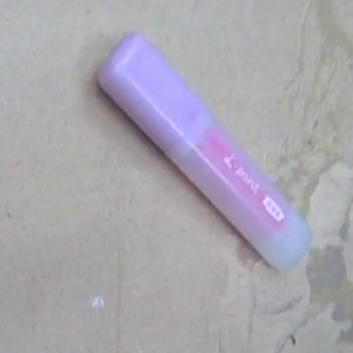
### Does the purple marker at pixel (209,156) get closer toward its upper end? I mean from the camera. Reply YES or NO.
YES

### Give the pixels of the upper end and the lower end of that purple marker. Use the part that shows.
(114,50) and (303,261)

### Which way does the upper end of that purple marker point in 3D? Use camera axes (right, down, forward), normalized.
x=-0.64, y=-0.67, z=-0.39

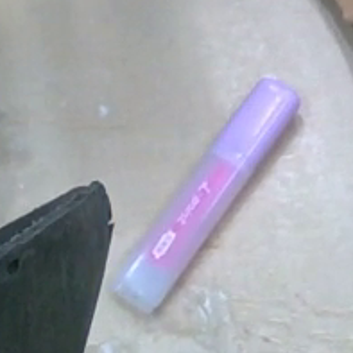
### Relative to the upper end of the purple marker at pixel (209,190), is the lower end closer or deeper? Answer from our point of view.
closer

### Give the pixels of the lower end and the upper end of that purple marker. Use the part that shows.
(129,305) and (284,84)

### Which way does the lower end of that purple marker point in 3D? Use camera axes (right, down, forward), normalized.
x=-0.58, y=0.81, z=-0.15

